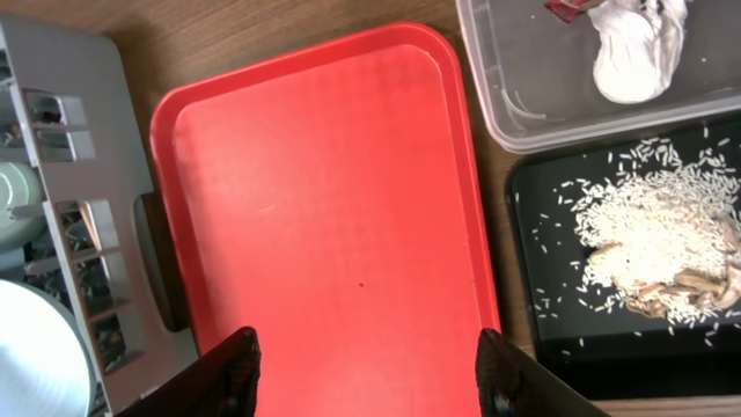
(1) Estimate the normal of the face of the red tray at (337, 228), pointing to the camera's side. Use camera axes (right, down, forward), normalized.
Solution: (-0.25, 0.14, -0.96)
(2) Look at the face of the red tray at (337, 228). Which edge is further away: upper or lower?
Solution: lower
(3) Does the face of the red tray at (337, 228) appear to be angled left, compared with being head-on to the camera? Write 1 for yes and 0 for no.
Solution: 1
